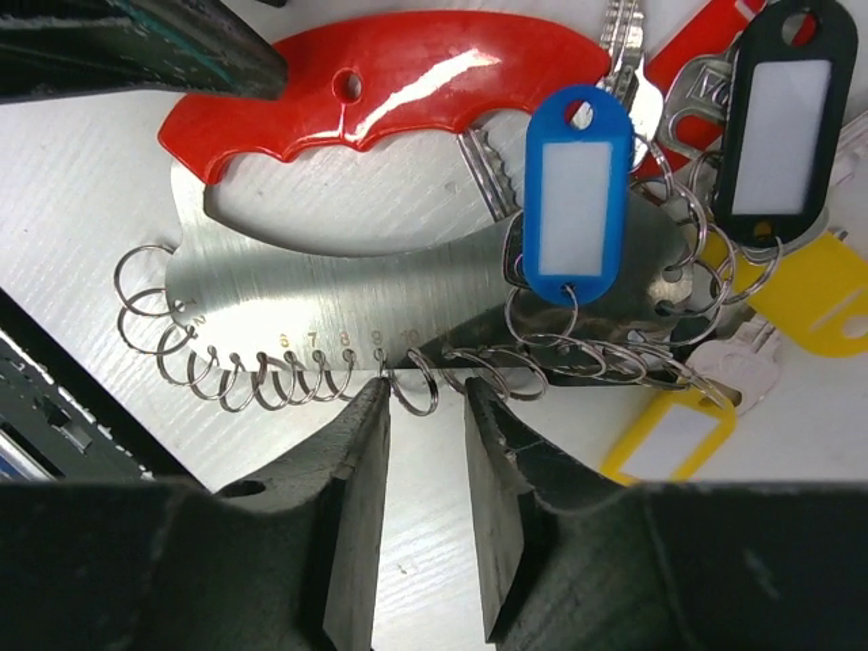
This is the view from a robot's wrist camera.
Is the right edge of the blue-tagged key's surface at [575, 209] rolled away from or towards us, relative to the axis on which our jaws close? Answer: Towards
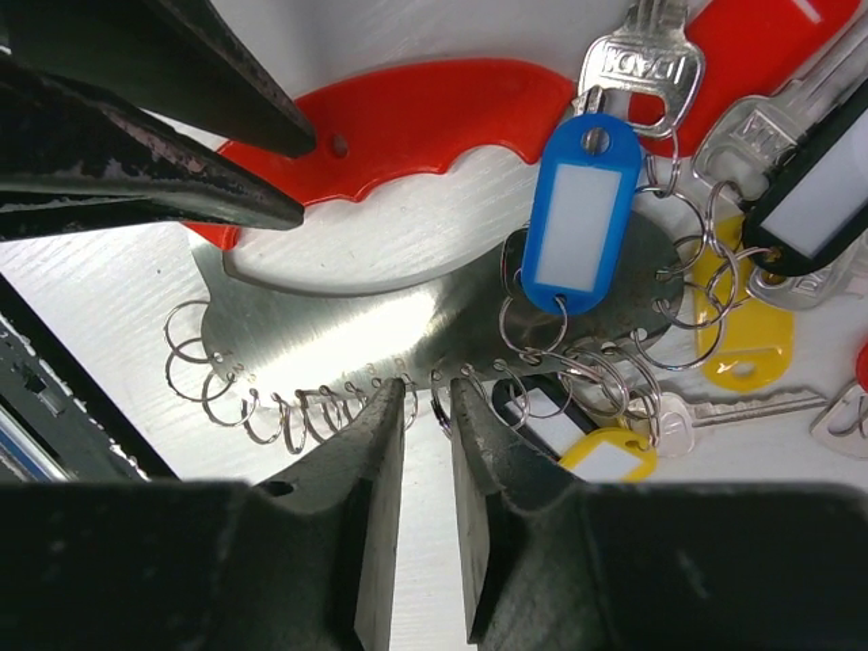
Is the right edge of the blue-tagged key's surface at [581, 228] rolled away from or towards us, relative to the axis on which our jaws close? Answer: Towards
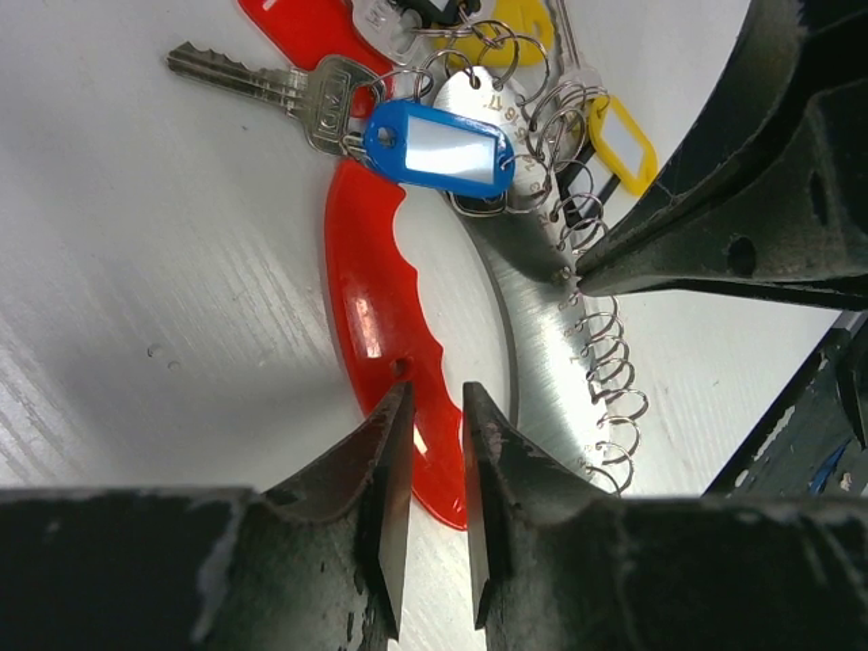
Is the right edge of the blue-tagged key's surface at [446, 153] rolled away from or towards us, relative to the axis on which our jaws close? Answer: Away
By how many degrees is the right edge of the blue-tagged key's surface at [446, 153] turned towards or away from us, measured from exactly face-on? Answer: Away by 29 deg
